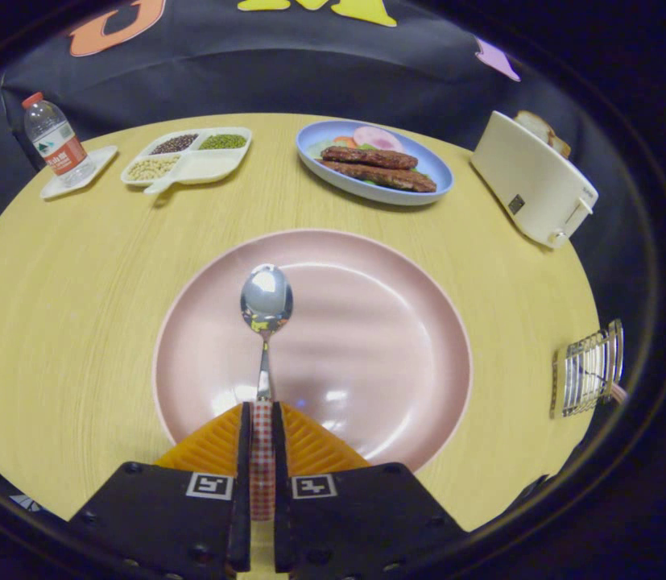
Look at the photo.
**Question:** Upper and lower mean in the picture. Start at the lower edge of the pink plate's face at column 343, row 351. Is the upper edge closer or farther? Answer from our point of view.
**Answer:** farther

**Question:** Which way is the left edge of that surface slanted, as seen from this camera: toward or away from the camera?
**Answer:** toward

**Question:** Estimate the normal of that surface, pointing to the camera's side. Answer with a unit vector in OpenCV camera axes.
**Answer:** x=0.20, y=-0.46, z=-0.86

